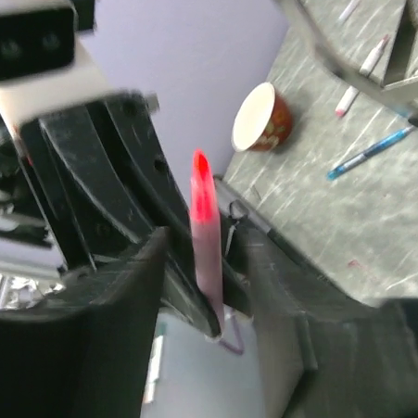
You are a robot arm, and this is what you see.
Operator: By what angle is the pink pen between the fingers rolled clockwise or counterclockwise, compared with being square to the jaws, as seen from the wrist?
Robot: 3 degrees CCW
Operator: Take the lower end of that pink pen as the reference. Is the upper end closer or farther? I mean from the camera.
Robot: closer
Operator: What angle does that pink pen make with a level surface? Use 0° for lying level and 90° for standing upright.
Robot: 31 degrees
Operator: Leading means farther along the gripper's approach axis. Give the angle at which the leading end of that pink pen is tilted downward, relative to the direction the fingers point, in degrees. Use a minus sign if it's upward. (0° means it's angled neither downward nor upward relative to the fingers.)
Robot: -72
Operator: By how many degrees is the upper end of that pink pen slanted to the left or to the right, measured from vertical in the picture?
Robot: 6 degrees left
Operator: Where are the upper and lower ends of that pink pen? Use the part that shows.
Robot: (198, 150) and (216, 330)
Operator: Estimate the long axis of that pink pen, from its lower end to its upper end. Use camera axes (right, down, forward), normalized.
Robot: x=-0.08, y=-0.83, z=-0.56
